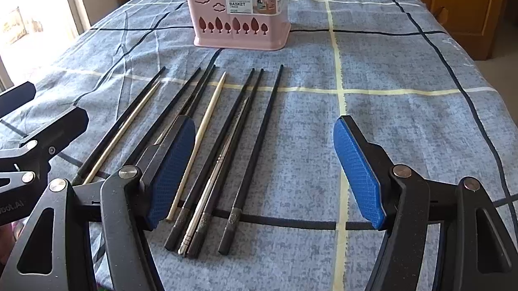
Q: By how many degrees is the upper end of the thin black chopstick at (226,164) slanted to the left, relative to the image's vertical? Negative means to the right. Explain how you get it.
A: Ends: upper (261,68); lower (190,258)
Result: -21
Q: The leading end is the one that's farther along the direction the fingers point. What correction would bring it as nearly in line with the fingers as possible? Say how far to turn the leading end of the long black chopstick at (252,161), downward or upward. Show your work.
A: Ends: upper (282,64); lower (221,254)
Axis, lower to upper (right, down, forward): (0.24, -0.77, 0.59)
Fingers: (0.01, -0.57, 0.82)
Result: turn it downward by 18 deg
